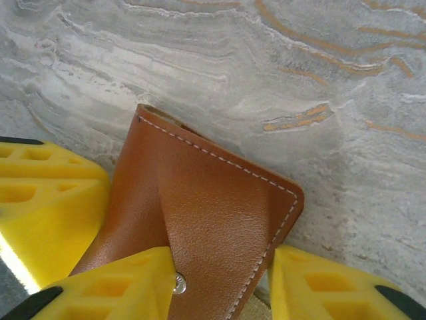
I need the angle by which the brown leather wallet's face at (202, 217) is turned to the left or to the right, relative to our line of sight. 14° left
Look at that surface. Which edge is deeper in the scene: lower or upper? lower
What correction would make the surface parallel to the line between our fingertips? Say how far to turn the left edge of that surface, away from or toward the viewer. turn it 11° toward the viewer
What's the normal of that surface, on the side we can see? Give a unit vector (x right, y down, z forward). [-0.19, 0.08, -0.98]
